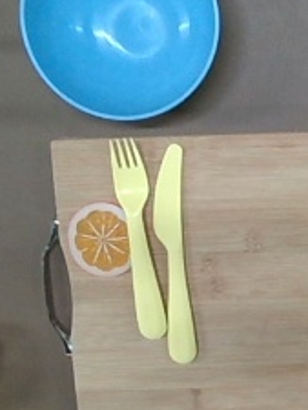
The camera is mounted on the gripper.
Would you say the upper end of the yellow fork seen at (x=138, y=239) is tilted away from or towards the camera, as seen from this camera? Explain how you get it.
Ends: upper (x=124, y=139); lower (x=153, y=339)
Axis, lower to upper (right, down, forward): (-0.13, -0.98, -0.13)
Result: Towards.
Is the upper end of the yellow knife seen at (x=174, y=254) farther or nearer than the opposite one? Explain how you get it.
Ends: upper (x=164, y=145); lower (x=184, y=363)
Axis, lower to upper (right, down, forward): (-0.09, -0.99, -0.12)
Result: Nearer.
